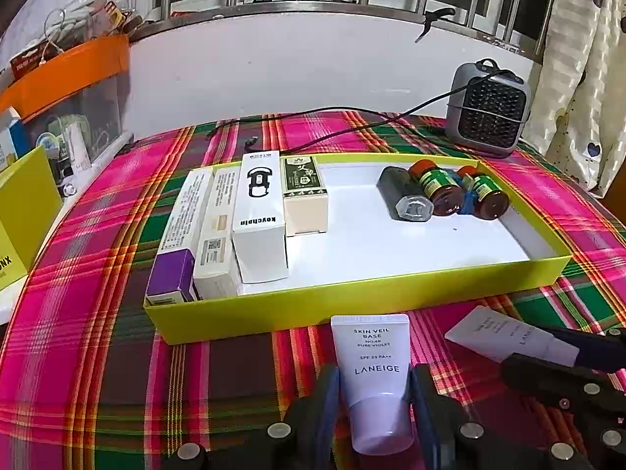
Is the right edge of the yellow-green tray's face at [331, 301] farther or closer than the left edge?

farther

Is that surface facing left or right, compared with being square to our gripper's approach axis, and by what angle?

right by 20 degrees

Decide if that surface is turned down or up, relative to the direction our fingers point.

down

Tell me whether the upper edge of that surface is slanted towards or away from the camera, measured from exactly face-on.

towards

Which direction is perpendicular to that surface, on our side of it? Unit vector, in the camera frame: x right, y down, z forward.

(0.14, 0.62, -0.77)

